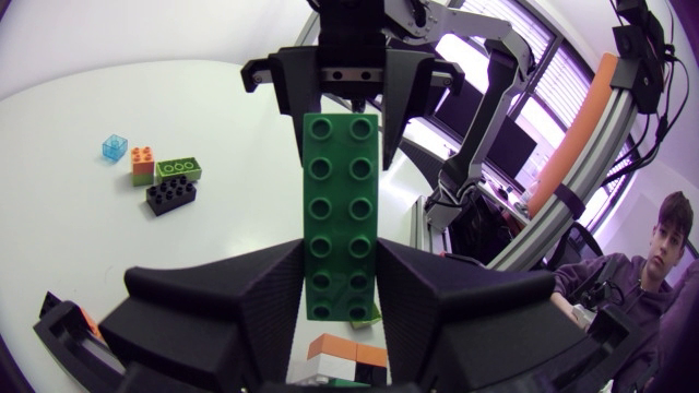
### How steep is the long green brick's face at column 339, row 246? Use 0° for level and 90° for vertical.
62°

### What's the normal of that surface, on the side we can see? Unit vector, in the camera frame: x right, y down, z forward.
(0.03, 0.06, -1.00)

